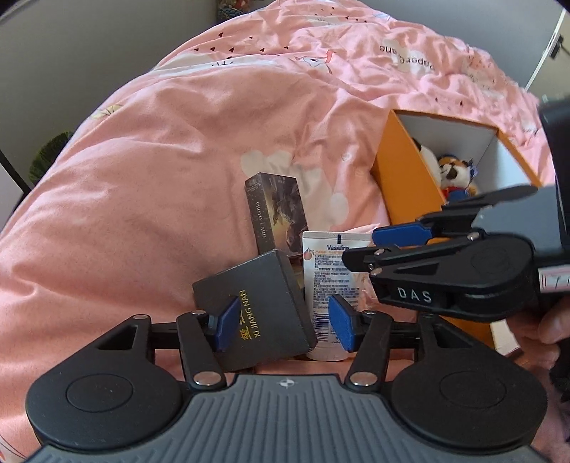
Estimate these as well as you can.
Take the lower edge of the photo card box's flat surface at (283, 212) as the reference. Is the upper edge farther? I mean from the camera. Yes
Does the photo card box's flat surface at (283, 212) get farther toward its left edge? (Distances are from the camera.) No
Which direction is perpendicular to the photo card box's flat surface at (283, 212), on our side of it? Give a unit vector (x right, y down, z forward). x=0.71, y=-0.25, z=-0.66
